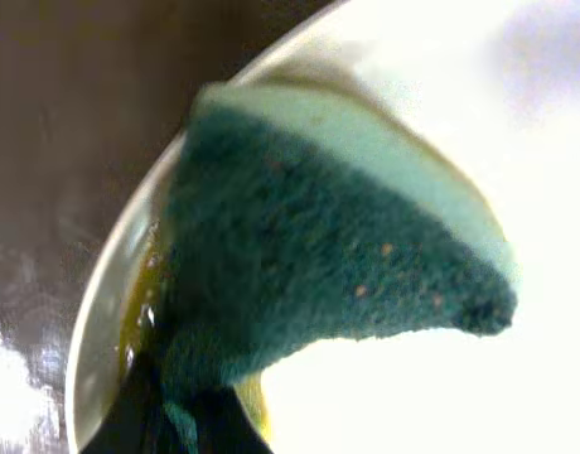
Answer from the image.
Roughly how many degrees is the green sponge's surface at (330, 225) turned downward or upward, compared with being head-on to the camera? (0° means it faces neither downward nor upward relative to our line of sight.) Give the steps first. Normal (right, down, forward): x=0.40, y=0.14, z=-0.91
Result: 9° downward
